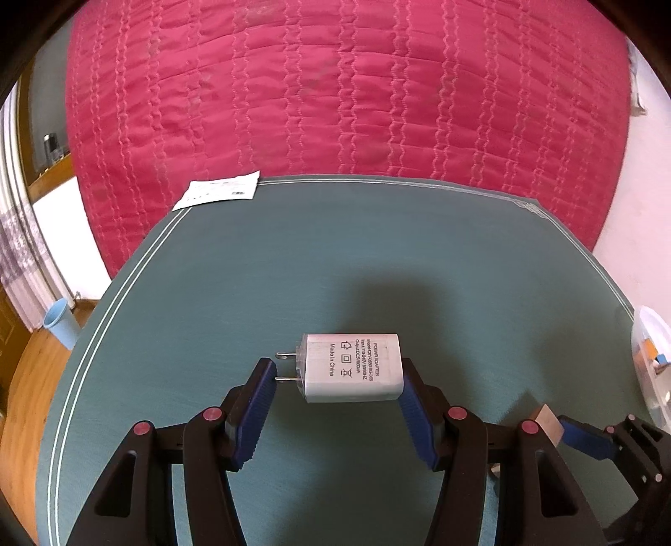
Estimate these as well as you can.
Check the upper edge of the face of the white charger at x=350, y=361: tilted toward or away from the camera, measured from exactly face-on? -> away from the camera
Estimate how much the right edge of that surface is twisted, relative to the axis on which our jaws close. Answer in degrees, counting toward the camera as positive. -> -2
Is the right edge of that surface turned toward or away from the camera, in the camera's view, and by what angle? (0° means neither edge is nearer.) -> away from the camera by 5°
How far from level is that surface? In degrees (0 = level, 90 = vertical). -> 10°
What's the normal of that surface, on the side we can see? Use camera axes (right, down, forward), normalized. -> (0.04, -0.66, -0.75)
